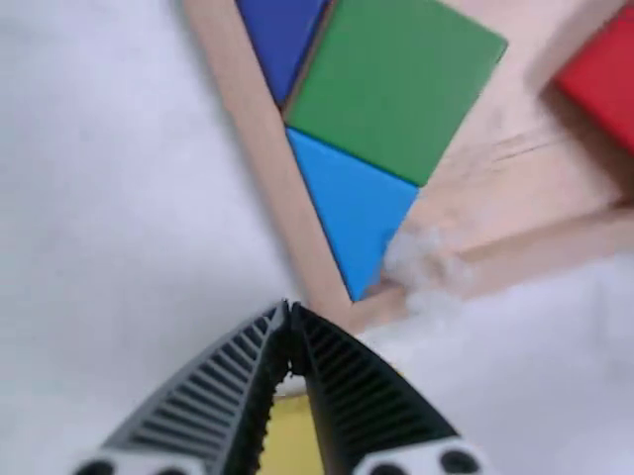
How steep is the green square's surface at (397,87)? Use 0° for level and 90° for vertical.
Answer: 1 degree
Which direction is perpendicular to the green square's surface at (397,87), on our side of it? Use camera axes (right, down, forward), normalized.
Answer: x=0.00, y=0.37, z=-0.93
